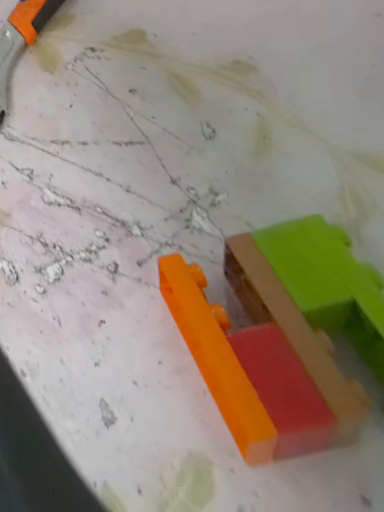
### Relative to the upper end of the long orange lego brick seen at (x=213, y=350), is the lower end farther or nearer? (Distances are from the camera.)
nearer

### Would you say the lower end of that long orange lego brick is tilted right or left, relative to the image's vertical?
right

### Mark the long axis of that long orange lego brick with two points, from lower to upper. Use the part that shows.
(x=267, y=463) and (x=167, y=255)

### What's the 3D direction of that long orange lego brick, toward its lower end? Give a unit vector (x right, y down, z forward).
[0.36, 0.86, -0.38]

